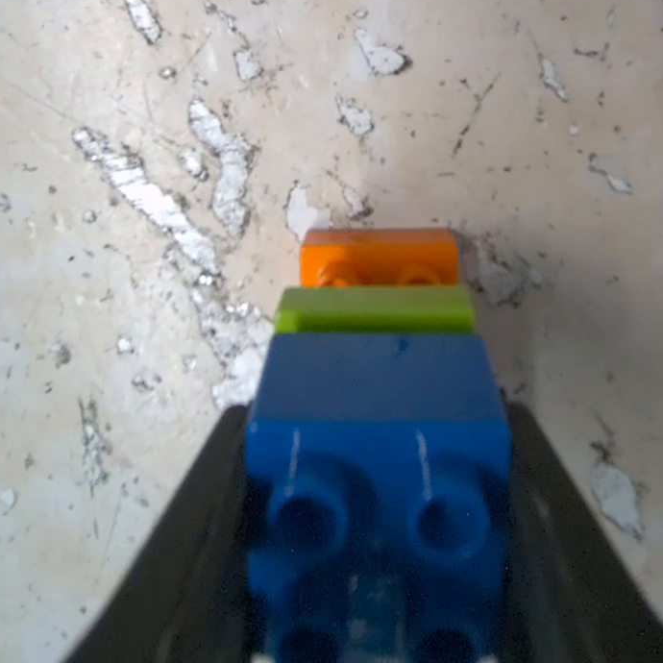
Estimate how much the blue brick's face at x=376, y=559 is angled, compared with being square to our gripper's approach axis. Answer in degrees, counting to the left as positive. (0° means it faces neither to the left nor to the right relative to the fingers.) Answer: -3
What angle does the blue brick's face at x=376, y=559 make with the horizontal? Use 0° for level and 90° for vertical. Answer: 10°
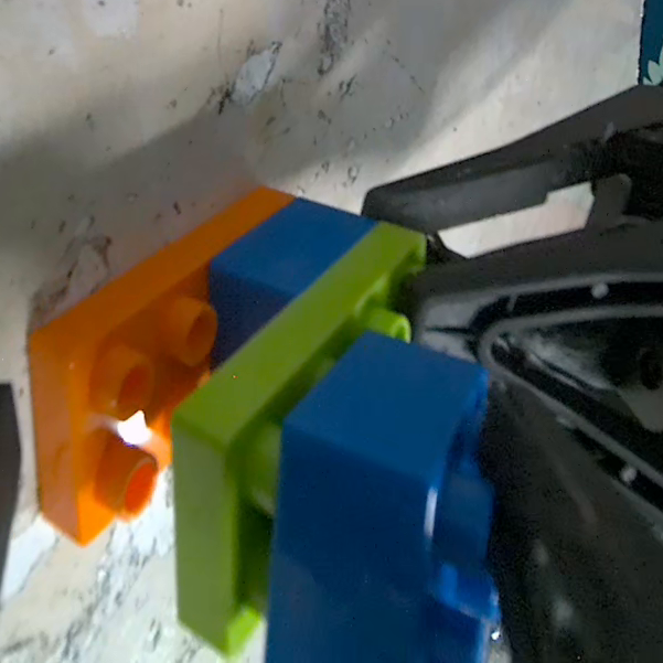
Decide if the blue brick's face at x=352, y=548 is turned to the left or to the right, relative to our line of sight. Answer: left
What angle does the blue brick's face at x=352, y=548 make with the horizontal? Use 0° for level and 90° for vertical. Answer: 79°
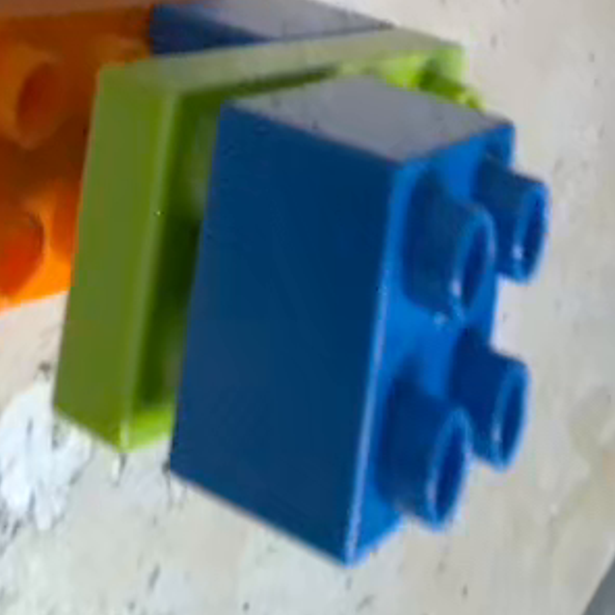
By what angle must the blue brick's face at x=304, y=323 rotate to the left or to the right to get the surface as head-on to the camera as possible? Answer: turn it right by 24°
